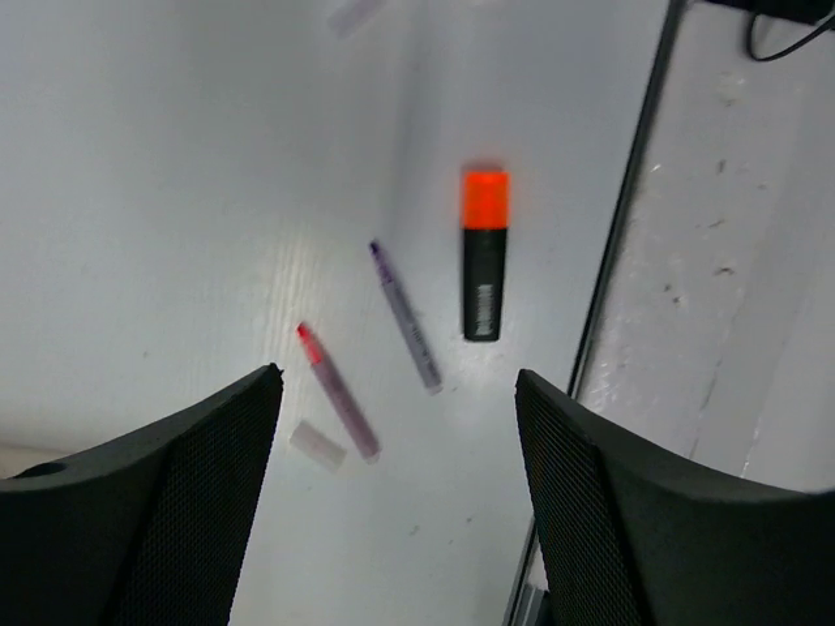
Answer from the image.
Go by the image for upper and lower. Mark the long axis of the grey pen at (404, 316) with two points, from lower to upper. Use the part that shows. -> (437, 392) and (371, 240)
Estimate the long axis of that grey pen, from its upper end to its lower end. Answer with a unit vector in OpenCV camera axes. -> (0.38, 0.90, 0.21)
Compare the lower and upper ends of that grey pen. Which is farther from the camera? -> Lower
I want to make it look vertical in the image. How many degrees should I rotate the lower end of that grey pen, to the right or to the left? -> Turn it 23 degrees left
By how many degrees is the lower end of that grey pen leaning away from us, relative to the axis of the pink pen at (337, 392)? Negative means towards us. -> -4
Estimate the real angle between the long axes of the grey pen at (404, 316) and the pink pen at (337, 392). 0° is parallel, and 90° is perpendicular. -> 5 degrees
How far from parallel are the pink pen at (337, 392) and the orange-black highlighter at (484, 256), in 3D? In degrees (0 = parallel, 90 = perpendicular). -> 26 degrees
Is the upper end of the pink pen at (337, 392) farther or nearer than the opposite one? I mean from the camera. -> Nearer
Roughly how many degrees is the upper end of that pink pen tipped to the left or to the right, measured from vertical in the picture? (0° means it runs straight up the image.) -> 30 degrees left
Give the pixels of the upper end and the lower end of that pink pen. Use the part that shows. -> (299, 324) and (376, 460)
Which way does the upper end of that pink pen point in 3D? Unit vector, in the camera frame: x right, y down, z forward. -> (-0.42, -0.86, -0.27)
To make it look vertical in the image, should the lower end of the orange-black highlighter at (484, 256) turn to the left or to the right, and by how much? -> Turn it 2 degrees right
